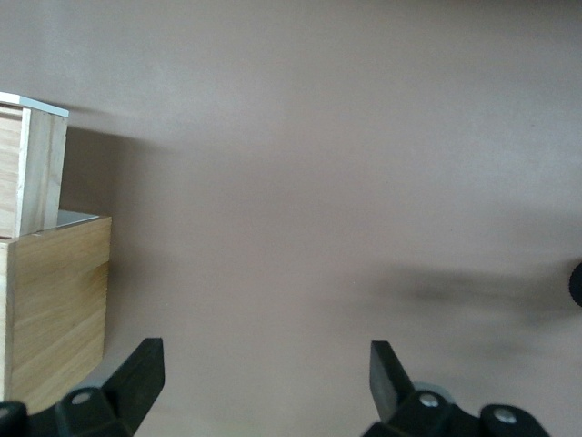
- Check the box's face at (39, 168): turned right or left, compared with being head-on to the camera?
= Right.
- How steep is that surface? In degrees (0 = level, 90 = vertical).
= 88°.
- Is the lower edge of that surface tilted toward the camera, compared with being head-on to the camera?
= No.
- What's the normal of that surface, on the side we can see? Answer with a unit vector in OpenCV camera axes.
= x=0.99, y=0.17, z=0.03
